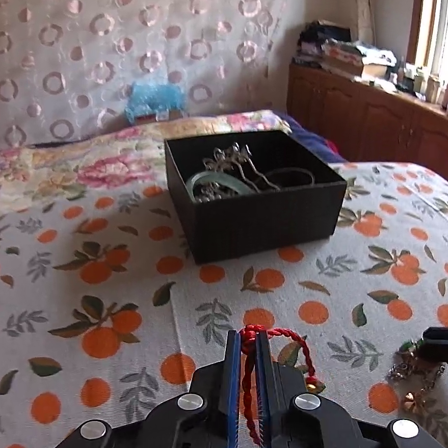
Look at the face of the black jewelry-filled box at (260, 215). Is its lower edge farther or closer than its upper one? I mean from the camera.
Farther

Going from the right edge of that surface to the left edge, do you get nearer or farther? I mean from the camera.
Nearer

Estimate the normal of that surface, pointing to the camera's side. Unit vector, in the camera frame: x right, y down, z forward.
x=0.31, y=0.57, z=-0.76

